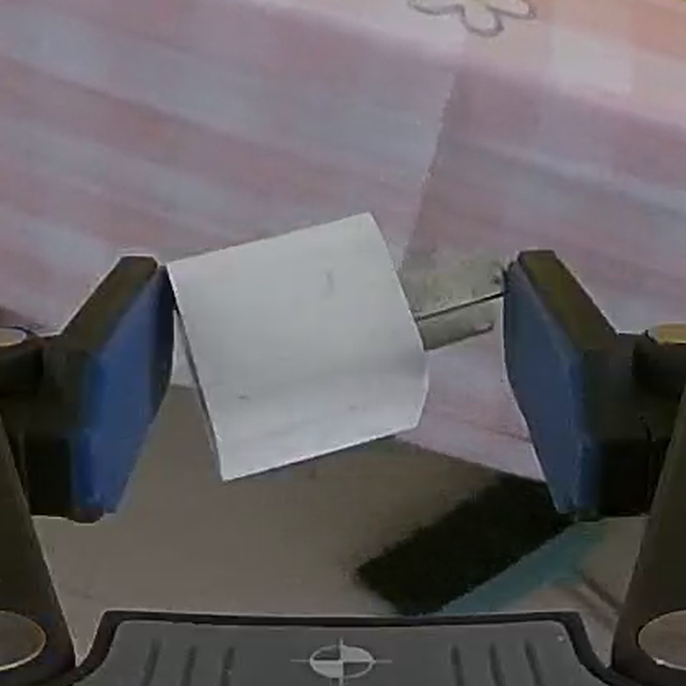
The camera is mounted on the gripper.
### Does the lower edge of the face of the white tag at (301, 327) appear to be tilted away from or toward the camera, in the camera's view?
Toward

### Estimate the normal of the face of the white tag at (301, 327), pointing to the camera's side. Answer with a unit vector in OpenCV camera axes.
(0.01, -0.40, -0.92)

